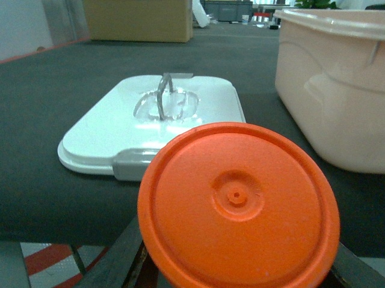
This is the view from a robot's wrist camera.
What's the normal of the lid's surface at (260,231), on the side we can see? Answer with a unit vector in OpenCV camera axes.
x=-0.03, y=-0.28, z=-0.96
